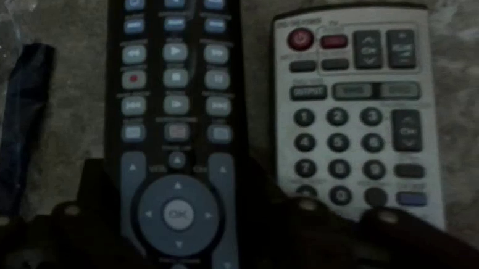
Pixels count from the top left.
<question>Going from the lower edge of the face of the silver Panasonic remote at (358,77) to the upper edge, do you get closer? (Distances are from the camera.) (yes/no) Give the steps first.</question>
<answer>Normal (right, down, forward): [0.00, -0.17, -0.99]
Result: no</answer>
